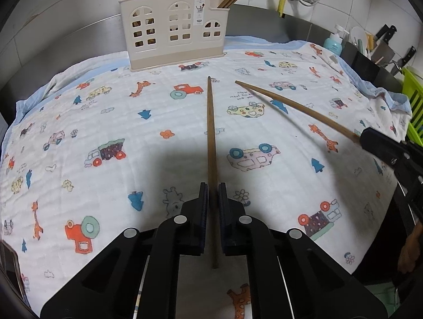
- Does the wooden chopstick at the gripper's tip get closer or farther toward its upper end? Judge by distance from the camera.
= Farther.
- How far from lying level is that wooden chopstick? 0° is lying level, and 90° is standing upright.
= 1°.
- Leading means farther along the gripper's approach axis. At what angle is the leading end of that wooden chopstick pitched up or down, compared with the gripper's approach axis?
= Up by 39°.
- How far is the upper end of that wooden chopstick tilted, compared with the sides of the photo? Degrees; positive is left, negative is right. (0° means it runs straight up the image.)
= 2
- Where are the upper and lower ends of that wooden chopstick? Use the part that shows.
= x=208, y=76 and x=216, y=268
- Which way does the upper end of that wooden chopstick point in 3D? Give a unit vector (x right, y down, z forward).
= [-0.03, -0.86, 0.52]
